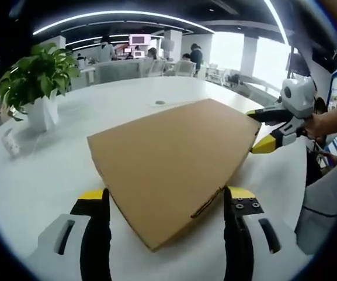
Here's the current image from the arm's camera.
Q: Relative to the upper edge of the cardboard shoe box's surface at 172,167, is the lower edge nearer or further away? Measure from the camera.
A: nearer
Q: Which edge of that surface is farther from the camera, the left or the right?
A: right
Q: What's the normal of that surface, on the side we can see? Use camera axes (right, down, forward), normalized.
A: [0.10, -0.76, -0.64]
